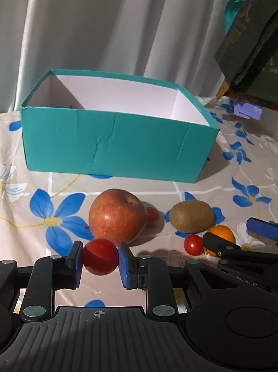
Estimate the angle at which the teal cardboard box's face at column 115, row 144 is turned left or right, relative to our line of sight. 4 degrees right
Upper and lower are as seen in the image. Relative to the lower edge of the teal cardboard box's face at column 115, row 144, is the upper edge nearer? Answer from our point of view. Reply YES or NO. YES
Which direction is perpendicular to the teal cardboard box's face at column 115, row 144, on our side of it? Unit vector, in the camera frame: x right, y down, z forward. [0.13, 0.70, -0.70]
